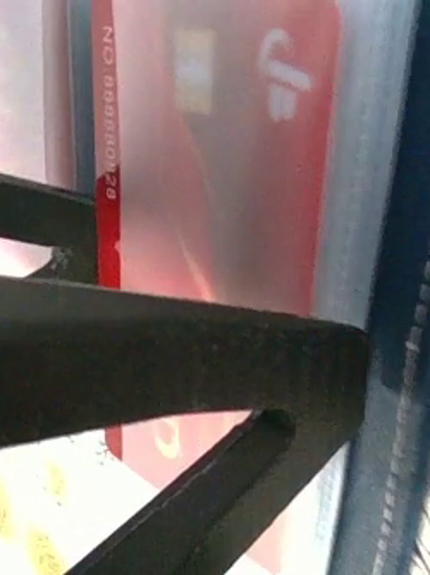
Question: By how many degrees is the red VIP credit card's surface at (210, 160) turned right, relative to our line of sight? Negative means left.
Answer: -45

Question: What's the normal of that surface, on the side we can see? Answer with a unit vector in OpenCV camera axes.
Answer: [-0.70, 0.18, -0.69]

